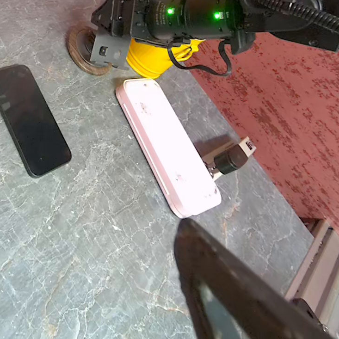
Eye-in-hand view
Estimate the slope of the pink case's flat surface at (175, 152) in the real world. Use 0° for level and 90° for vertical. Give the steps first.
Normal (right, down, forward): (0.68, -0.37, -0.63)
Up: (0.69, -0.37, -0.62)
Result: 1 degree
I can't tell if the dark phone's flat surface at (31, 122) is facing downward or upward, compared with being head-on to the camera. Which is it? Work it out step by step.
Normal (right, down, forward): (0.68, -0.35, -0.64)
Result: Up
